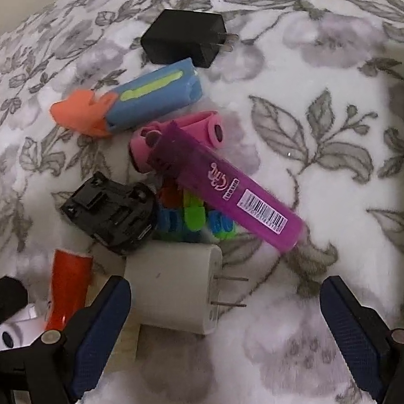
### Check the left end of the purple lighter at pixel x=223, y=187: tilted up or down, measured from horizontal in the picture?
up

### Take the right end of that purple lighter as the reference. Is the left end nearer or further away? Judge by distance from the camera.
nearer

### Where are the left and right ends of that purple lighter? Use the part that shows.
x=147, y=134 and x=298, y=240

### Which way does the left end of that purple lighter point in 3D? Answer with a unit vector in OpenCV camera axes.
x=-0.80, y=-0.52, z=-0.29

